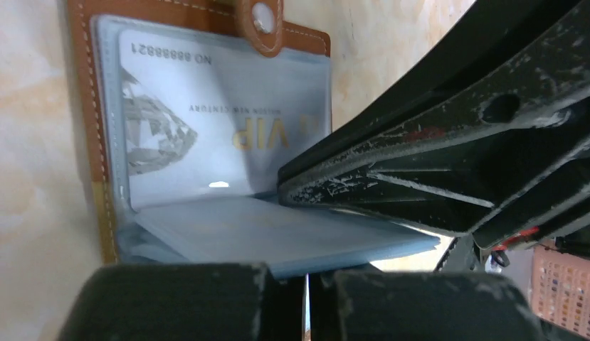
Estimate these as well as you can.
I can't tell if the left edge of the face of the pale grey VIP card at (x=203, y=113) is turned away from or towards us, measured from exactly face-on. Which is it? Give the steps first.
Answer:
Normal (right, down, forward): x=0.65, y=0.12, z=-0.75
Result: Towards.
